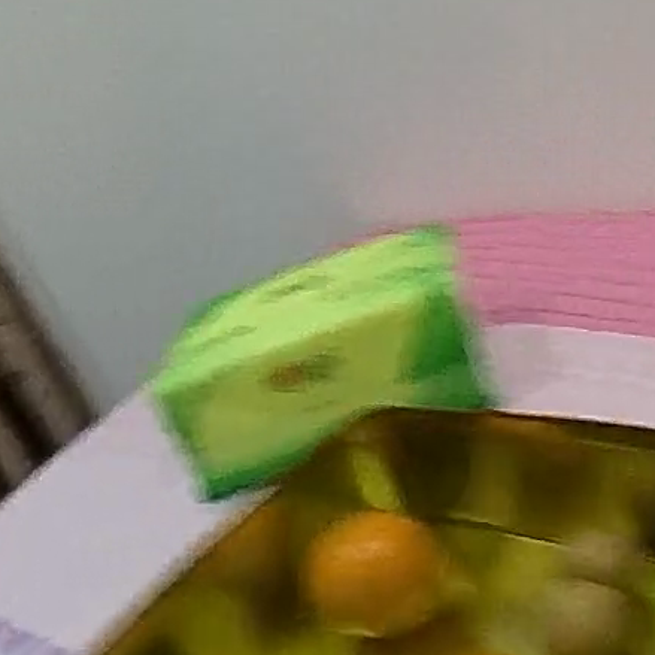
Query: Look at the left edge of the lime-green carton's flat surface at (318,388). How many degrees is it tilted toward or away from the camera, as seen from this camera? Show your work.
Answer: Normal (right, down, forward): x=-0.10, y=0.32, z=-0.94
Result: 7 degrees away
